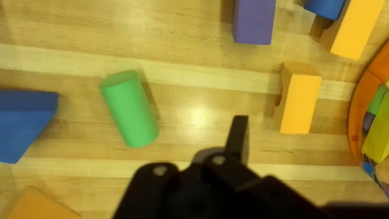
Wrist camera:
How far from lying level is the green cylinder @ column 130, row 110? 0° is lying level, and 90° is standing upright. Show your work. Ends: lower column 145, row 145; upper column 115, row 74
Axis, upper to lower (right, down, forward): (0.27, 0.87, 0.42)
Up: (0.00, 0.46, -0.89)
Result: 2 deg.
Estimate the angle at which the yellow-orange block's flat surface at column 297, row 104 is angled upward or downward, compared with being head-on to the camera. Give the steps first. Normal (right, down, forward): (0.01, 0.46, -0.89)
Result: 28 deg down.
